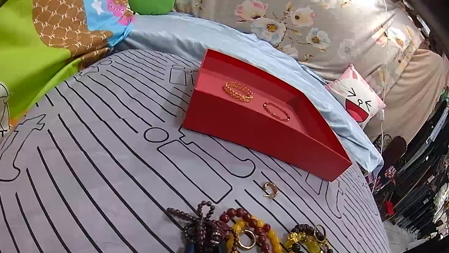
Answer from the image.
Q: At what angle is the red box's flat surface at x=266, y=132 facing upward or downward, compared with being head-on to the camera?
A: Downward by 38°.
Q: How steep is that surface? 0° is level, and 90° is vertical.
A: 89°.
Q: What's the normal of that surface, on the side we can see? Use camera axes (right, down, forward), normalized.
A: (0.01, 0.59, -0.81)
